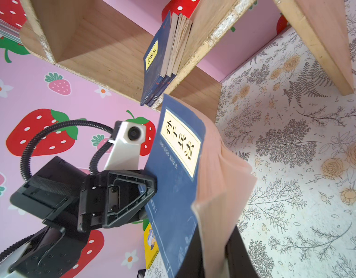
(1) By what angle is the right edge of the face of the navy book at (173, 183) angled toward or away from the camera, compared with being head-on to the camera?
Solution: 64° toward the camera
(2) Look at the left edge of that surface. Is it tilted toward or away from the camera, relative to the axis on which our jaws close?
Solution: Away from the camera
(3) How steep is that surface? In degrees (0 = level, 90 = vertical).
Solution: 15°
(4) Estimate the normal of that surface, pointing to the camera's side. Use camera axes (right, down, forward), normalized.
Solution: x=-0.88, y=-0.10, z=-0.46
